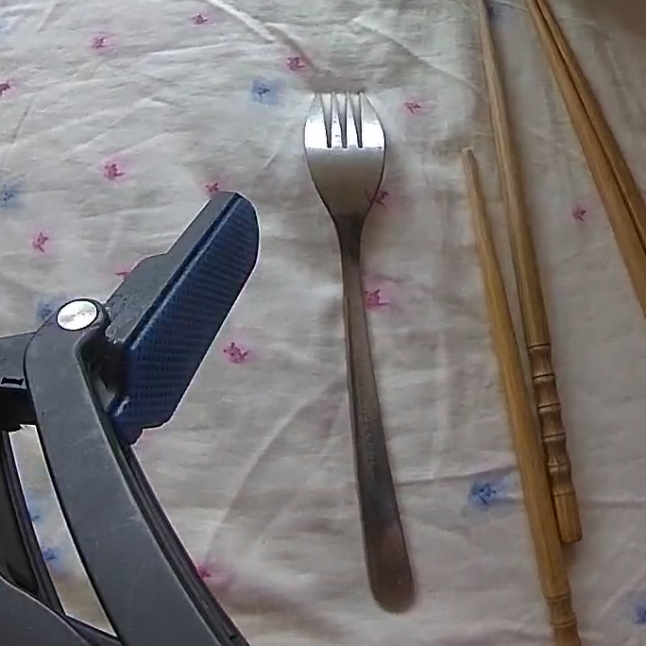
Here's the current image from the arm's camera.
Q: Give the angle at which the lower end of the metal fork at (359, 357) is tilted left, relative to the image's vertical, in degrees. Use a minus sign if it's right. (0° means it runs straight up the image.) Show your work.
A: Ends: lower (394, 612); upper (343, 91)
Result: -6
